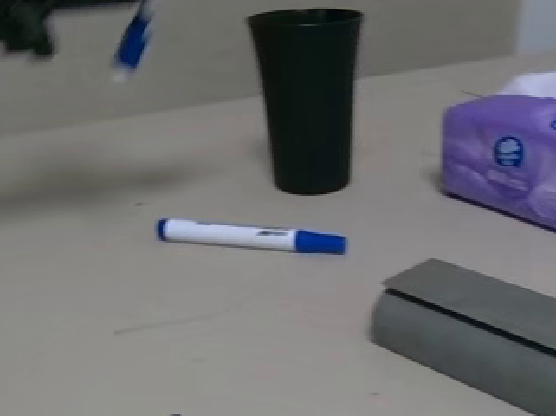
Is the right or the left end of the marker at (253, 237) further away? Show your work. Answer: Ends: right (346, 245); left (158, 229)
Axis, left to right (right, down, forward): x=0.95, y=0.06, z=-0.32
Result: The left end
